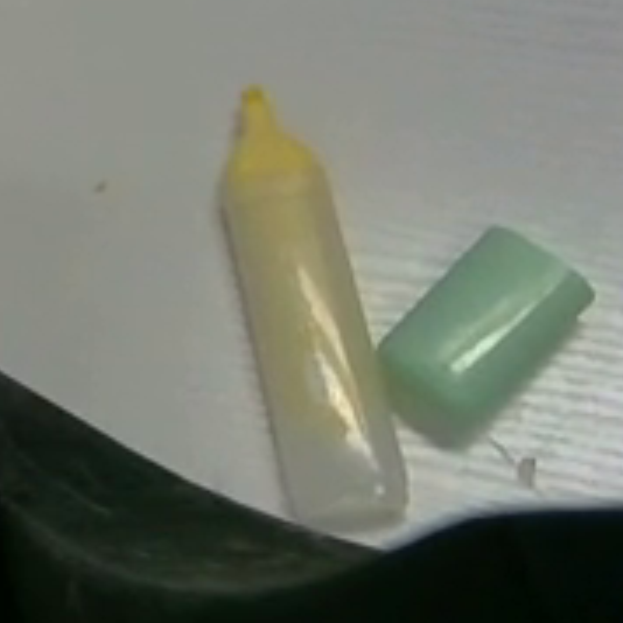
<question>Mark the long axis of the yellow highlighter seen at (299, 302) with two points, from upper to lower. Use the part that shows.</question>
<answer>(245, 90) and (357, 529)</answer>
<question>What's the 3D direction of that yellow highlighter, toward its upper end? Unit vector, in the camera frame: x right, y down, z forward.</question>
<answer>(-0.20, -0.93, 0.30)</answer>
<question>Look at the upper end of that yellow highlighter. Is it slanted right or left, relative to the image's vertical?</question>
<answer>left</answer>
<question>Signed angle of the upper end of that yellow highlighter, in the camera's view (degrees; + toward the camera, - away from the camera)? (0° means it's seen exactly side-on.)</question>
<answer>-18</answer>
